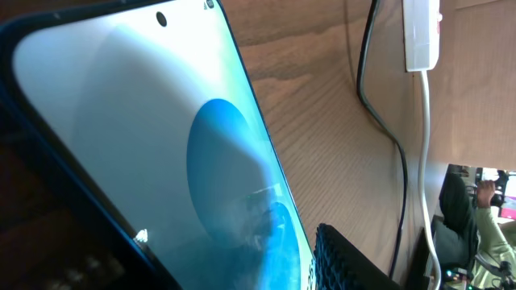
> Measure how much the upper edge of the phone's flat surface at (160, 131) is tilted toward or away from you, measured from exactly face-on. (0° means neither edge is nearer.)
3 degrees away from me
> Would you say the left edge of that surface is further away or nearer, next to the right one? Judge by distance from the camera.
nearer
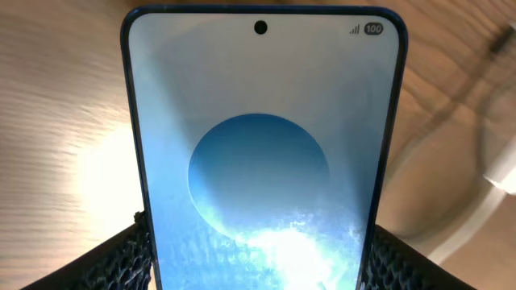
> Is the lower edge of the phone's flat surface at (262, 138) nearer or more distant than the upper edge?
more distant
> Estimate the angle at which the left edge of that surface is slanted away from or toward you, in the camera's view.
1 degree toward me
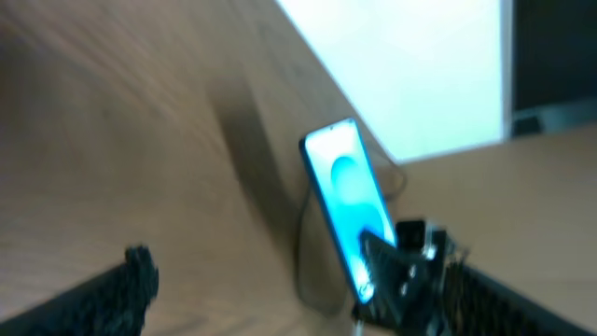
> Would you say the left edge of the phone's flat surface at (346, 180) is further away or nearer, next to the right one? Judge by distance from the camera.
nearer
